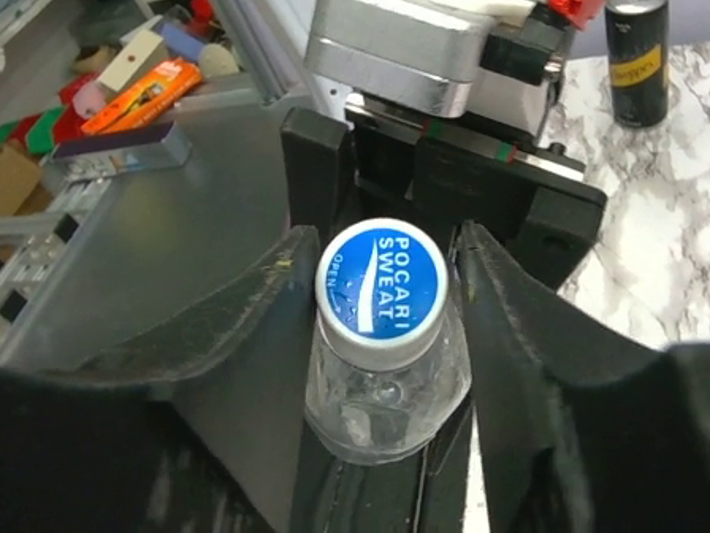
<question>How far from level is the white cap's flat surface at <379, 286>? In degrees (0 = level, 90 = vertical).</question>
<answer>28 deg.</answer>
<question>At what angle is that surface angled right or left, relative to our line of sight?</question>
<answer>Left by 1 deg.</answer>
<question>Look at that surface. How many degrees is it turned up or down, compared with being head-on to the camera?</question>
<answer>Up by 14 deg.</answer>
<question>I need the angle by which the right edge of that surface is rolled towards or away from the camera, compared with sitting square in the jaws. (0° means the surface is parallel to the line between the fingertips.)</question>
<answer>Away from the camera by 2 deg.</answer>
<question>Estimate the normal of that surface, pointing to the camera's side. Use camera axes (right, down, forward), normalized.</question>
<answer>[-0.05, -0.27, -0.96]</answer>
